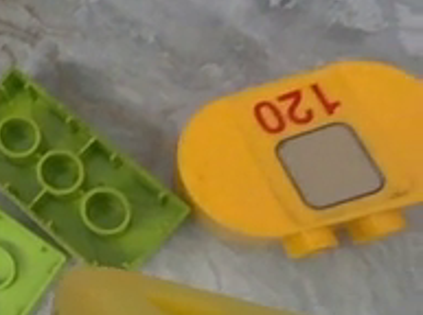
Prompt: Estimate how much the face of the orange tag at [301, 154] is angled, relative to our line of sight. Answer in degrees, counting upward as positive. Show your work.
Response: Normal (right, down, forward): [0.05, -0.19, -0.98]
Result: 11

